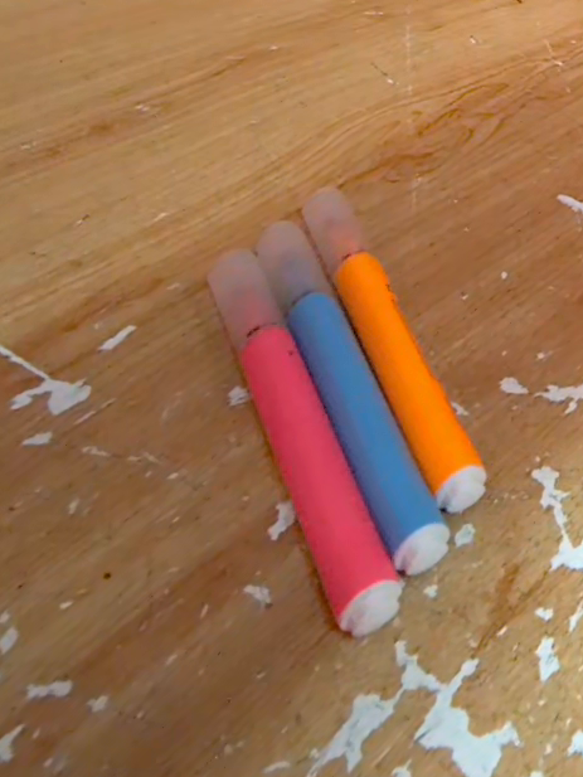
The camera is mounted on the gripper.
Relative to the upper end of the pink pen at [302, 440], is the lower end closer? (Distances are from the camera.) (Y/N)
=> Y
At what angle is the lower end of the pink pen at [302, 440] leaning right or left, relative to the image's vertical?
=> 22 degrees right.
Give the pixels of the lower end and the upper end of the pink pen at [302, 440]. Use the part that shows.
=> [377, 629] and [228, 257]
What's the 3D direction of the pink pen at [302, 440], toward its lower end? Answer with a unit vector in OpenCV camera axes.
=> x=0.33, y=0.74, z=-0.59
